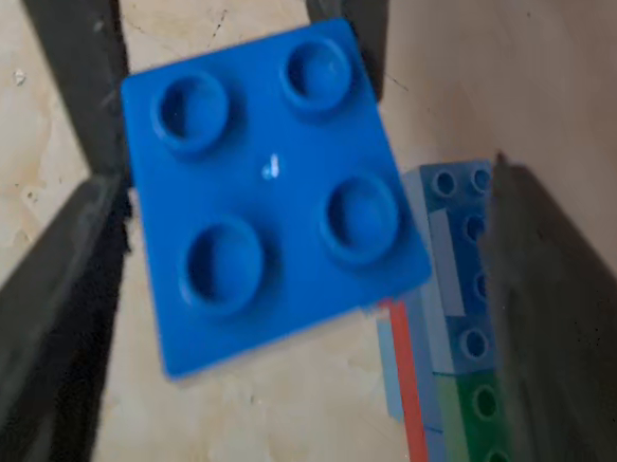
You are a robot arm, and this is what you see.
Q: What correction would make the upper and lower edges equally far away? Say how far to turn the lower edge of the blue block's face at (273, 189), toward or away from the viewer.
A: turn it 9 degrees away from the viewer
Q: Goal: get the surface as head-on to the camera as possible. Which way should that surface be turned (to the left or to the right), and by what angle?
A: turn it 4 degrees to the left
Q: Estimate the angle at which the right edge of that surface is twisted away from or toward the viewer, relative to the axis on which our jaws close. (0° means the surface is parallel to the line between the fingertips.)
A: 6 degrees away from the viewer
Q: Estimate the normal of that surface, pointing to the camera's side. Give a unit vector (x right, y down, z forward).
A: [0.12, -0.11, -0.99]
